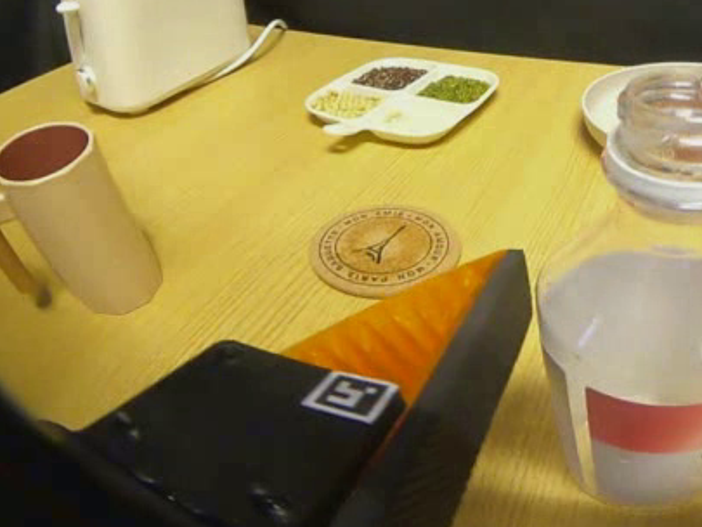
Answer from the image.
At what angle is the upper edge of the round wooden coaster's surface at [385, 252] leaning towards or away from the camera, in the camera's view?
away by 48 degrees
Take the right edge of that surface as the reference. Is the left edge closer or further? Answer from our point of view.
further
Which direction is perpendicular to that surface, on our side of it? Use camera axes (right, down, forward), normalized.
[-0.27, -0.71, -0.65]
